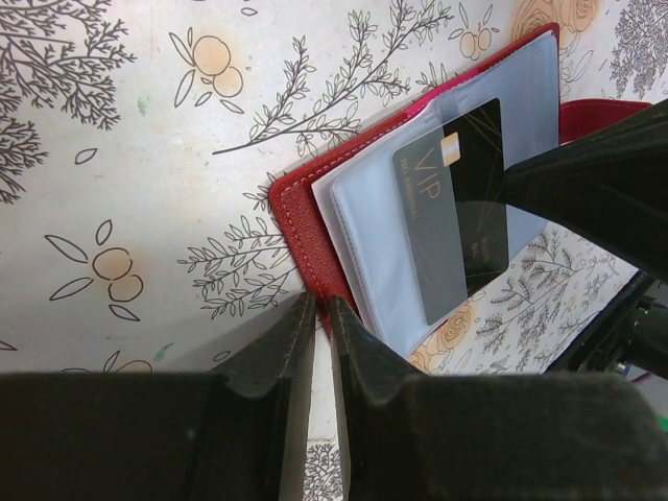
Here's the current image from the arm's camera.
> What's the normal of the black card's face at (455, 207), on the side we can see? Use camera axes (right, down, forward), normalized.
(0.53, 0.33, -0.78)
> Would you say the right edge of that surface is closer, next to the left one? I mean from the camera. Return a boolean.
False
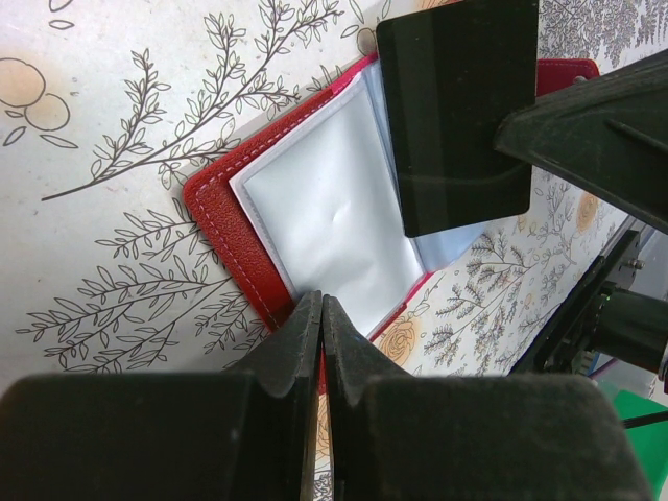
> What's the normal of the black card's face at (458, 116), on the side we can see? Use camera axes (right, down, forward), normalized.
(0.00, 0.51, -0.86)
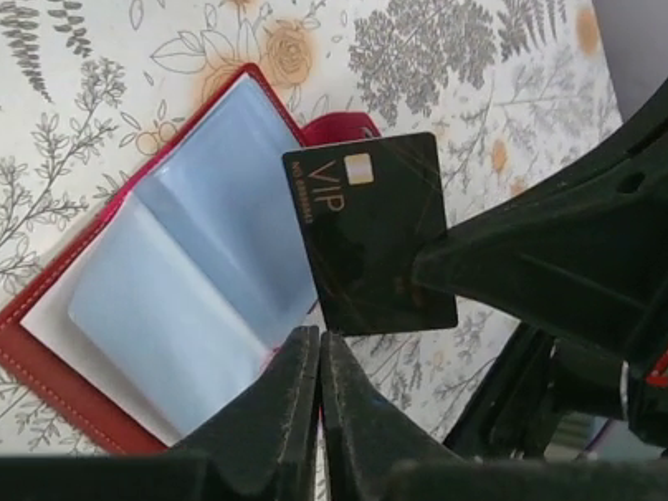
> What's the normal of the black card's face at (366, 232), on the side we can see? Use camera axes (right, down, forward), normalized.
(-0.11, 0.54, -0.83)
